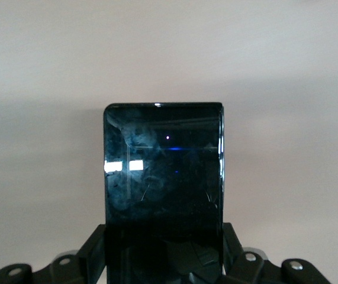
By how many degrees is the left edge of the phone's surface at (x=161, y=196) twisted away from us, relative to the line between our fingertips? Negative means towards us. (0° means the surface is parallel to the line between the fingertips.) -1
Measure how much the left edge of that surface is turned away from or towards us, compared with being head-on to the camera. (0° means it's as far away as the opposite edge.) away by 3 degrees
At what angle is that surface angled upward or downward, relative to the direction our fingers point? up by 3 degrees
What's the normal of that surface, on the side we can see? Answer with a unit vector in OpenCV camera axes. [-0.03, 0.02, -1.00]
